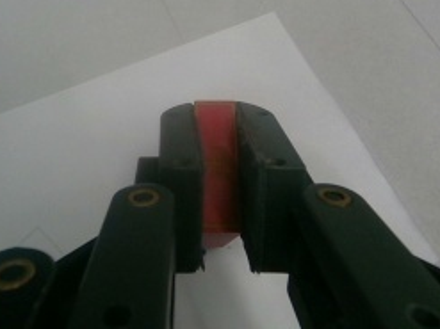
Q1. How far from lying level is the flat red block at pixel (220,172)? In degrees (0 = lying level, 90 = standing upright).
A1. 6 degrees.

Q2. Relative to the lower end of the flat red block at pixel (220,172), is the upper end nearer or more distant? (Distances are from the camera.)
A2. More distant.

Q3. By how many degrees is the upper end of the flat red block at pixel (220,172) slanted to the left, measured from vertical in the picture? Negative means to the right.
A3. 2

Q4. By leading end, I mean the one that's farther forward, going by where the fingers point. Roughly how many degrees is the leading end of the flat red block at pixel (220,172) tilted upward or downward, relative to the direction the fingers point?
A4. 44 degrees up.

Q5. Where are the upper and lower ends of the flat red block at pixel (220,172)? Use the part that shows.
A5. (217,101) and (222,248)

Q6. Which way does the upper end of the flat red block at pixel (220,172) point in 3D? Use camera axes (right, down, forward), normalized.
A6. x=-0.03, y=-0.93, z=0.37

